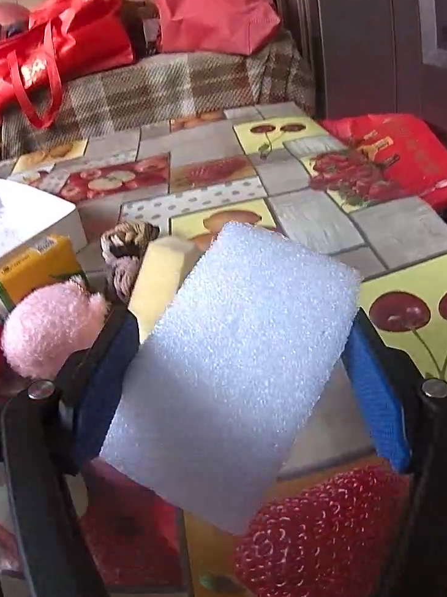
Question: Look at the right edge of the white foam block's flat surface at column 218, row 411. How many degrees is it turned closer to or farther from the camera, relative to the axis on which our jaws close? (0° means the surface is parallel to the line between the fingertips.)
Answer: 6° closer.

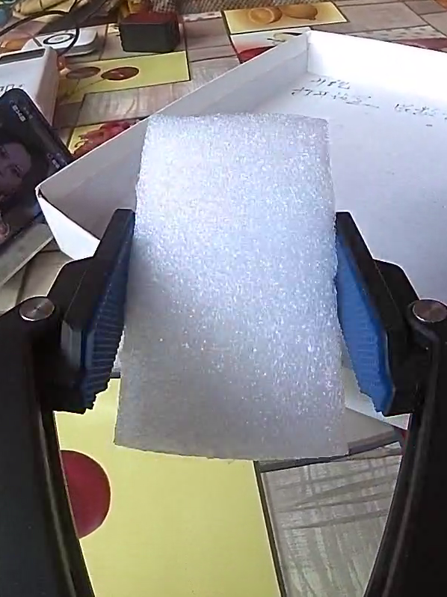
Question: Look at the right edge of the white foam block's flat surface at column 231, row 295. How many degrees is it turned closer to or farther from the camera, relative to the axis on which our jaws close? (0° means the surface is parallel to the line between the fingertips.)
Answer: 1° closer.

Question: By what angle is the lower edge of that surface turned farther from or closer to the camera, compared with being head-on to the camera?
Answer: 11° closer.

